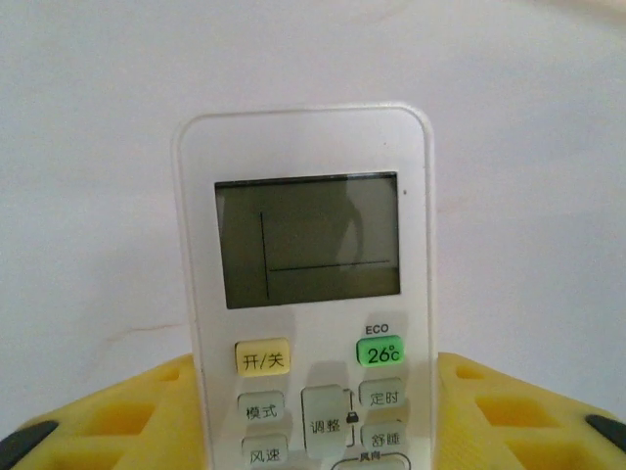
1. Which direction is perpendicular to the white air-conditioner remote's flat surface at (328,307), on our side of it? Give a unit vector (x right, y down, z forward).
x=0.09, y=0.09, z=-0.99
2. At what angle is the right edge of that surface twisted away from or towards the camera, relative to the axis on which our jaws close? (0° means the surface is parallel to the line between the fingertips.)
6 deg away from the camera
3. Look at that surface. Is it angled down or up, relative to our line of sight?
down
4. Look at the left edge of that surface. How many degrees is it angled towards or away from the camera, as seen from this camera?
7 deg towards the camera
